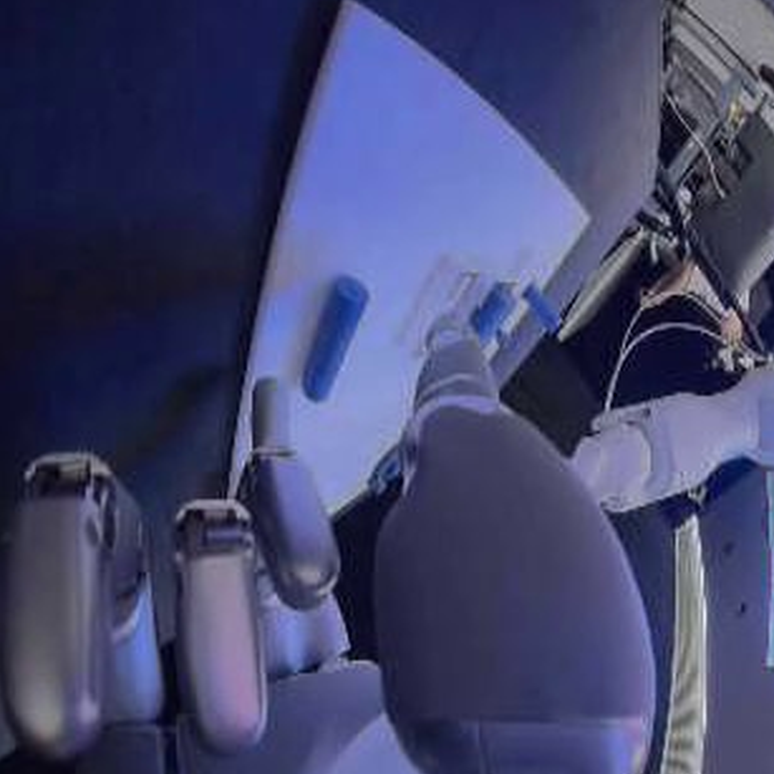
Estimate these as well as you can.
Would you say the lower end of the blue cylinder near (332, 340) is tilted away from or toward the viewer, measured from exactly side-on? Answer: away
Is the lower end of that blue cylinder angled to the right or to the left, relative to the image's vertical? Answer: left
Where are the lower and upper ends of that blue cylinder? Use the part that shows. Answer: (311, 399) and (354, 280)
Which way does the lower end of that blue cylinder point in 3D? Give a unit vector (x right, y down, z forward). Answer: x=-0.44, y=0.67, z=0.60
